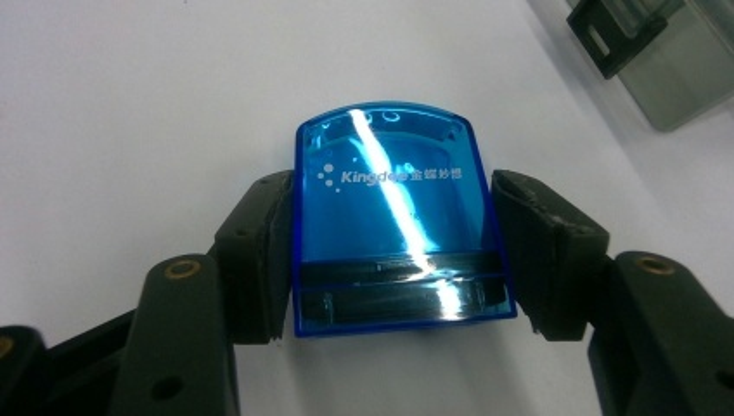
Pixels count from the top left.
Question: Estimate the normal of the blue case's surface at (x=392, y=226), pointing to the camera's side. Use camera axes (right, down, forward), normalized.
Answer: [0.02, -0.32, -0.95]

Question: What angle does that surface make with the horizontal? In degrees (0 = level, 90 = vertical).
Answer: 3°.

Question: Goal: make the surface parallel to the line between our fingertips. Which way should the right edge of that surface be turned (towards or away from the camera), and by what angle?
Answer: Turn it 1° towards the camera.

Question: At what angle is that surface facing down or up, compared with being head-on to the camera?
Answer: 16° up.

